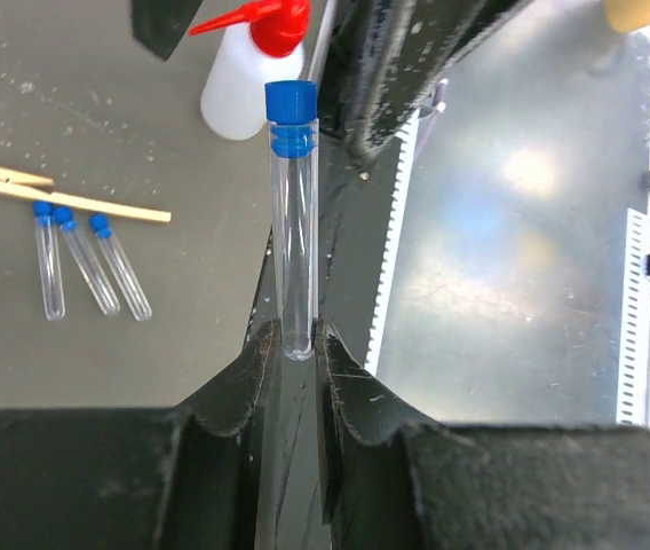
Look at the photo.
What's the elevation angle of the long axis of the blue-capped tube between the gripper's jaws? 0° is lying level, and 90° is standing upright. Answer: 40 degrees
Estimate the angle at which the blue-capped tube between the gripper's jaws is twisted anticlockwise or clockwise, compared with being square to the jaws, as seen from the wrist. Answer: anticlockwise by 1 degree
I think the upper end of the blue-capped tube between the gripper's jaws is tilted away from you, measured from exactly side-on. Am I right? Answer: no
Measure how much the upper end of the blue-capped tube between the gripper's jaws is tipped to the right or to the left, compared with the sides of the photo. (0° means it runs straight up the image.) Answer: to the left by 2 degrees
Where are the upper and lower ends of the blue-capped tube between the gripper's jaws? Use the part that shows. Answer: (291, 80) and (300, 360)
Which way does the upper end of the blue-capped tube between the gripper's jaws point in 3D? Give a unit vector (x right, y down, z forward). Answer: x=0.01, y=-0.80, z=-0.59
